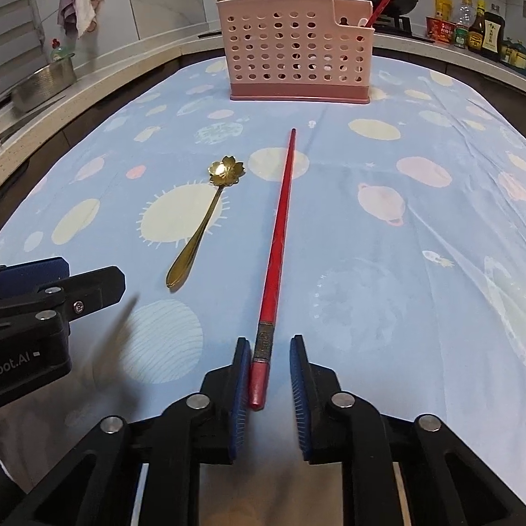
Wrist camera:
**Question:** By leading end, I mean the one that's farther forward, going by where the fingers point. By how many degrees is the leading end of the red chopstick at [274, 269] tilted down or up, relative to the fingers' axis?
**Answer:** 39 degrees up

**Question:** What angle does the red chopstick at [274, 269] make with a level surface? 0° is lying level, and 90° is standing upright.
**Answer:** 1 degree

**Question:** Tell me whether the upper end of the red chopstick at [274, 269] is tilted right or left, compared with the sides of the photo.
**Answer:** right

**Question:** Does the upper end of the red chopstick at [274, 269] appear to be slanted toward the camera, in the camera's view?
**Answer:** no

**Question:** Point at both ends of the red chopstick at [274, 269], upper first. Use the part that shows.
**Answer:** [294, 128] and [254, 410]

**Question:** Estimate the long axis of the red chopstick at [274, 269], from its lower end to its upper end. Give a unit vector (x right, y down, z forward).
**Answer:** [0.14, -0.77, 0.62]

